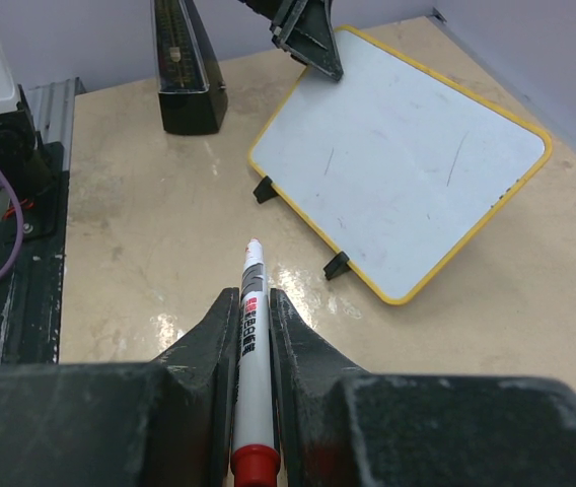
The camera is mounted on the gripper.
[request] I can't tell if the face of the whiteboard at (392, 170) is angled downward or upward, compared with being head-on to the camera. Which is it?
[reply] up
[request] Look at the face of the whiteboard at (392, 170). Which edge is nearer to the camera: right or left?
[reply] right
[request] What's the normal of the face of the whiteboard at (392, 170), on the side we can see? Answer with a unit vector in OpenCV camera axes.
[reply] [-0.55, -0.16, -0.82]
